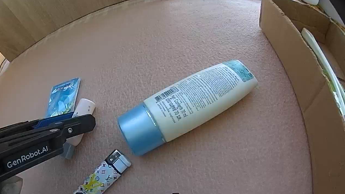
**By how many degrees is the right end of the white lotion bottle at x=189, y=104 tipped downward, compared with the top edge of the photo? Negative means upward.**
-30

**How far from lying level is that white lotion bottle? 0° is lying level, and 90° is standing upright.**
2°

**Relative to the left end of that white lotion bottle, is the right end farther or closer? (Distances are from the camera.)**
farther

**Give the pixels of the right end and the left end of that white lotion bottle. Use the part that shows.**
x=251, y=69 and x=126, y=140

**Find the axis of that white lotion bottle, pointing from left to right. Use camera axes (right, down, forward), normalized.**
[0.85, -0.49, 0.21]

